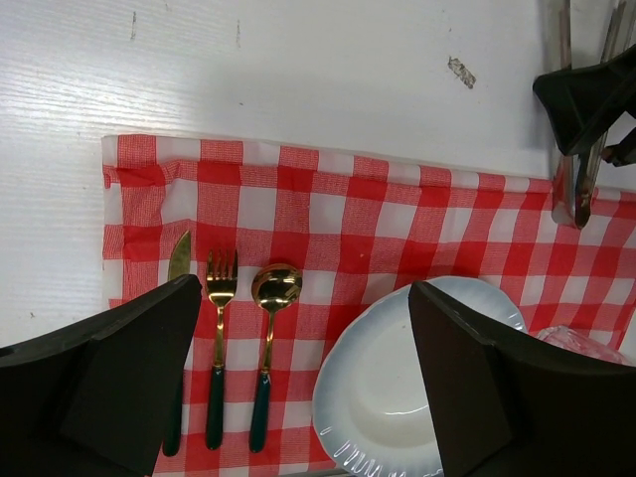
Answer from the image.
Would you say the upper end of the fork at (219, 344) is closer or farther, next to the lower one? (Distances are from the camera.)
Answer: closer
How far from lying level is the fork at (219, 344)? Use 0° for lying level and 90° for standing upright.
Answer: 1°
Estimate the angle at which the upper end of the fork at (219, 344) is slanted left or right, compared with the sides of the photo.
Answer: right by 3°
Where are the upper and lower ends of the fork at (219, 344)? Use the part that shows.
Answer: (223, 250) and (214, 449)
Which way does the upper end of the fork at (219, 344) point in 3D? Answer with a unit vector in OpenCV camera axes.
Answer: [0.11, -0.96, -0.26]
